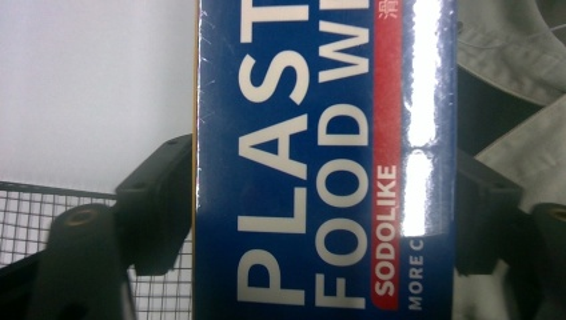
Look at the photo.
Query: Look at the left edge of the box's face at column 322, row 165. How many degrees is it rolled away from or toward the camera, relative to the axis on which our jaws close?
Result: away from the camera by 6 deg
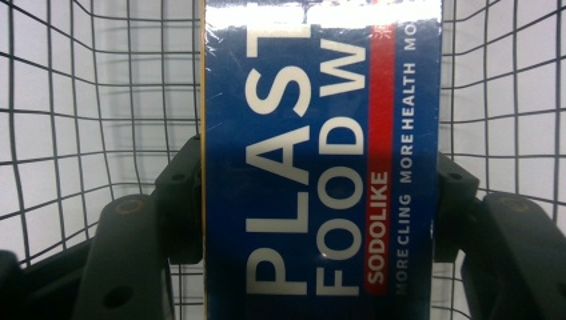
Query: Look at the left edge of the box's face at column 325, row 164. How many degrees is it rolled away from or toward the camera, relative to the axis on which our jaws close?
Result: away from the camera by 1 deg
